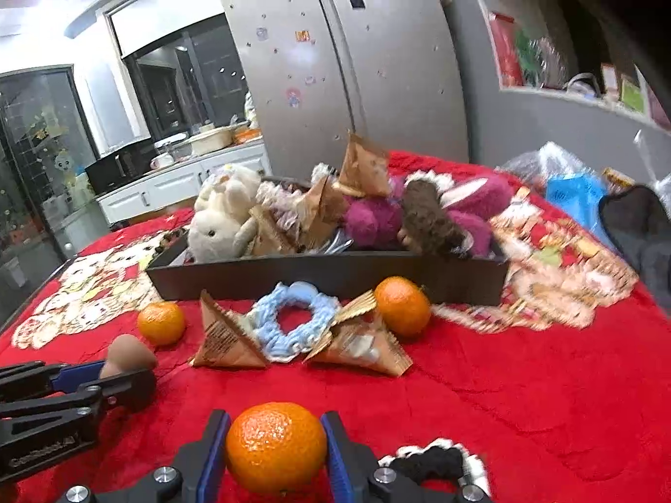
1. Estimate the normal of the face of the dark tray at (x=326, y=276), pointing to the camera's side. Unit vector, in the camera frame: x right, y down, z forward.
(-0.17, 0.46, -0.87)
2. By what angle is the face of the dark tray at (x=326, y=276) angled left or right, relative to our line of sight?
14° left.
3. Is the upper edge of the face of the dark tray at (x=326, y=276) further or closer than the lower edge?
Closer.
